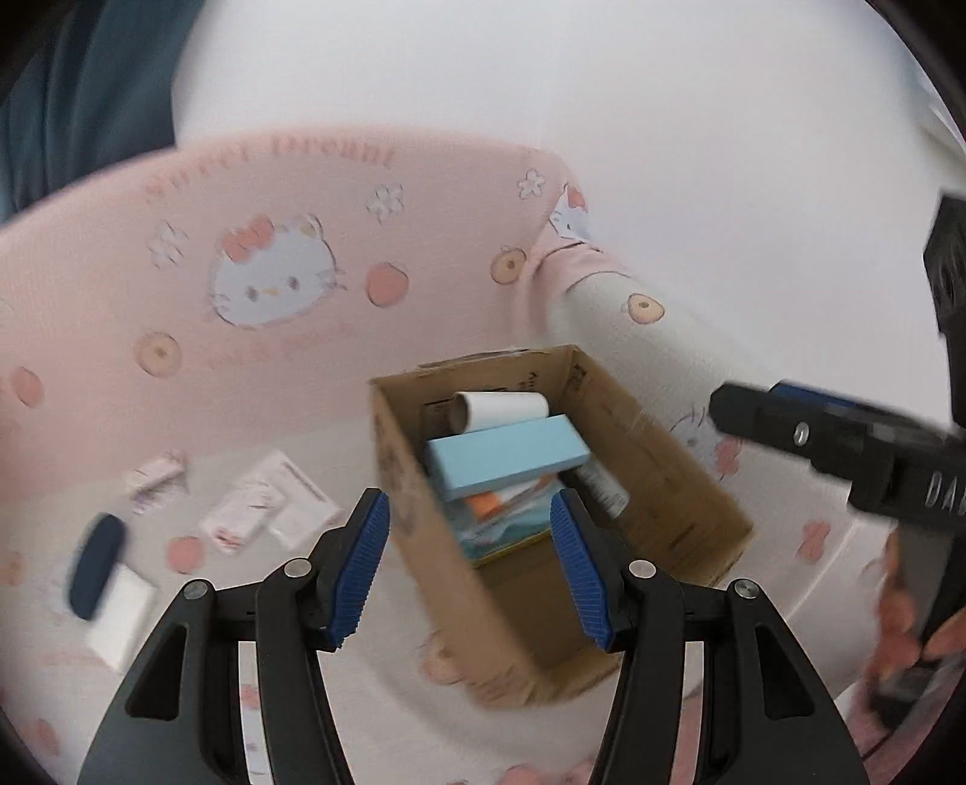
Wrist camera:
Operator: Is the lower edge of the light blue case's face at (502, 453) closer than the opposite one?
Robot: Yes
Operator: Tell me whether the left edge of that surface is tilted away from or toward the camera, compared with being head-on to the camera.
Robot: Toward
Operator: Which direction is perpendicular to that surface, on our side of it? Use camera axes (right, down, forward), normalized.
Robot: (0.20, -0.65, -0.74)
